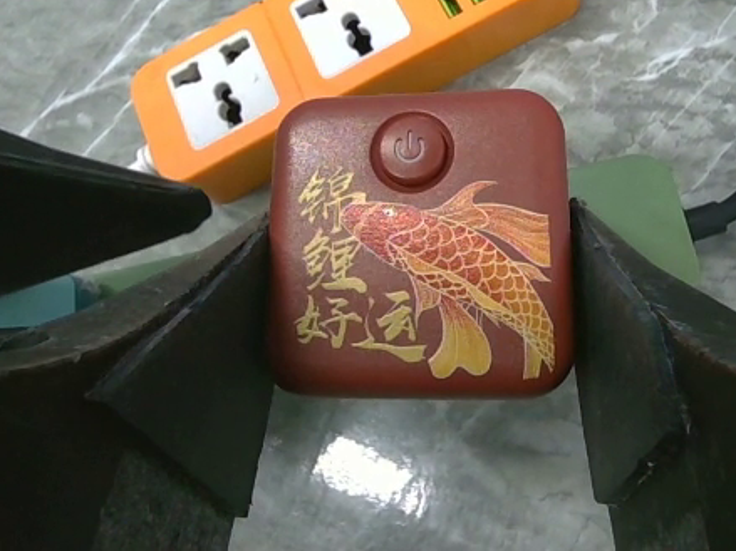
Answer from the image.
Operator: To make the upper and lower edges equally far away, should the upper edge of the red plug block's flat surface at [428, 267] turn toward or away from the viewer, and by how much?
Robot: turn it 6 degrees toward the viewer
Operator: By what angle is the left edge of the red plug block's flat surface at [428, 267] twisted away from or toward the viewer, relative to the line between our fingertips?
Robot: 5 degrees away
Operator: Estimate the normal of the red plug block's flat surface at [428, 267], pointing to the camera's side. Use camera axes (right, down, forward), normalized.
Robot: (-0.21, -0.10, -0.97)
